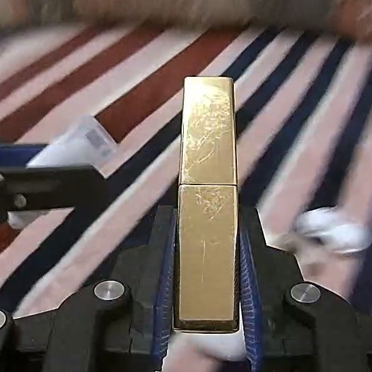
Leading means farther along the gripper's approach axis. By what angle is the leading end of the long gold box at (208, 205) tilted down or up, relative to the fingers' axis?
Up by 41 deg.
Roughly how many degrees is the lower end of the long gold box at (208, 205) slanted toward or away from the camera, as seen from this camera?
Toward the camera by 24 deg.
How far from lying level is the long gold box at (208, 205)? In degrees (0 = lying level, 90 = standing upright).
19 deg.
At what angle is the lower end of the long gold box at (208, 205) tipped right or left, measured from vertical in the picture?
Left by 2 deg.
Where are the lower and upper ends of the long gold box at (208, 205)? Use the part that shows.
(203, 332) and (213, 76)
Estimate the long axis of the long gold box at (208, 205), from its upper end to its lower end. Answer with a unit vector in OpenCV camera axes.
x=-0.06, y=0.91, z=-0.41
